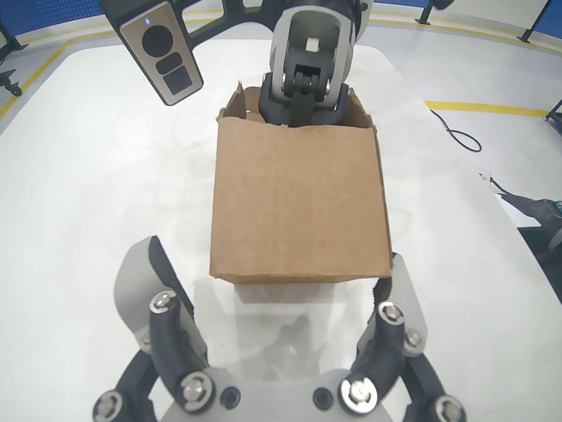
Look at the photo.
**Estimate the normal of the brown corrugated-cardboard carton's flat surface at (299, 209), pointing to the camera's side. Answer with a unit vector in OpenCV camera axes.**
x=0.05, y=-0.38, z=-0.92

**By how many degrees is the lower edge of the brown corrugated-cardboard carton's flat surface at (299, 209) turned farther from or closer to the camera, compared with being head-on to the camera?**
closer to the camera by 23°

